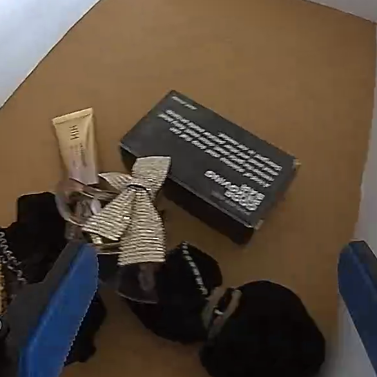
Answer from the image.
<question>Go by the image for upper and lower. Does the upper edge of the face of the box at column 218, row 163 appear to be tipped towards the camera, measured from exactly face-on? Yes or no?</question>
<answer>No.</answer>
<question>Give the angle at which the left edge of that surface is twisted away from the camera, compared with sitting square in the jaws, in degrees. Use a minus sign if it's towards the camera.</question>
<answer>-3</answer>
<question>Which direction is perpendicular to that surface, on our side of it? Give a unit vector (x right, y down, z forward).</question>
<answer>[0.01, -0.49, -0.87]</answer>
